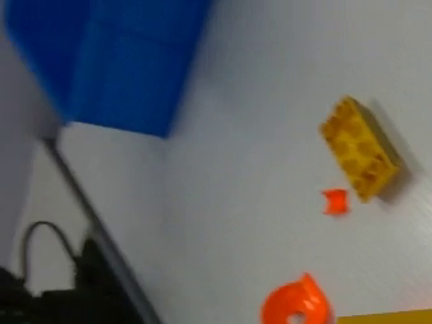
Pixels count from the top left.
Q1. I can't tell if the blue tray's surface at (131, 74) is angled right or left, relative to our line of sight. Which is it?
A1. Right

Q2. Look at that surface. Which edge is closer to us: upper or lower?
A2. The upper edge

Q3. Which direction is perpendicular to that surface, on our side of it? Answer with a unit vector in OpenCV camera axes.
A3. [0.44, 0.54, -0.71]

